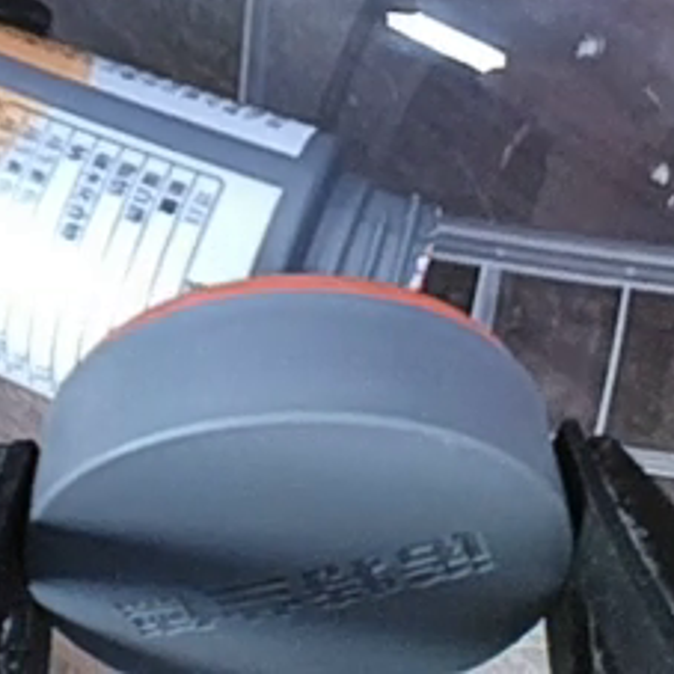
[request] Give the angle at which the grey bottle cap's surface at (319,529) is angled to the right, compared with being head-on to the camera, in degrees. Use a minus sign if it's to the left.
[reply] 4
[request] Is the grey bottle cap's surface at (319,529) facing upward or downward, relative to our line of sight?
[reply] Downward.
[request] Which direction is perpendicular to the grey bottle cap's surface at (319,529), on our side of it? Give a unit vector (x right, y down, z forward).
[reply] [0.07, 0.60, -0.79]
